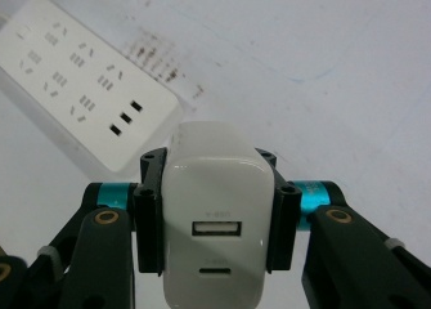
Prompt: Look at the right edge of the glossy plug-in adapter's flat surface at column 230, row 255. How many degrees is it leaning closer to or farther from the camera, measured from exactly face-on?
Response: 10 deg farther.

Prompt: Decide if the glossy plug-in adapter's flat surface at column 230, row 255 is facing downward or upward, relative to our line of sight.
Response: Down.

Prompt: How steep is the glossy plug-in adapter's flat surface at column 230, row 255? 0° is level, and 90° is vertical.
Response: 32 deg.

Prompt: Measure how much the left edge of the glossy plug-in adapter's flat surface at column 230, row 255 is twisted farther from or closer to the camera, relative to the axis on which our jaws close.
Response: 2 deg farther.

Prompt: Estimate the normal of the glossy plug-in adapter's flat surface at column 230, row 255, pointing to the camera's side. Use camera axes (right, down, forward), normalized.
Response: [0.11, 0.29, -0.95]

